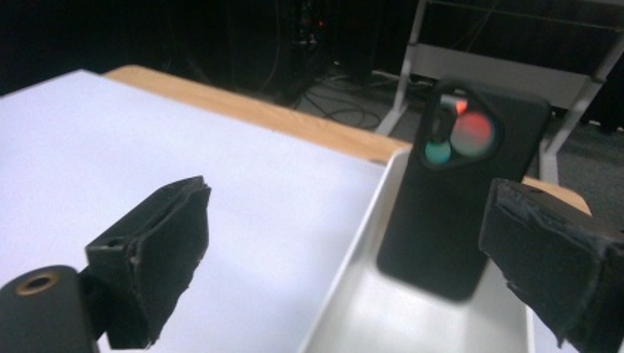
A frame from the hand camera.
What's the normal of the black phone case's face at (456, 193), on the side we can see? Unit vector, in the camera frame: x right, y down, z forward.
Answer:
[-0.35, 0.20, -0.91]
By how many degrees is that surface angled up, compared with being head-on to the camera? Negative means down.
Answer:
-14
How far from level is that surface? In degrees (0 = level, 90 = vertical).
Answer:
65°.
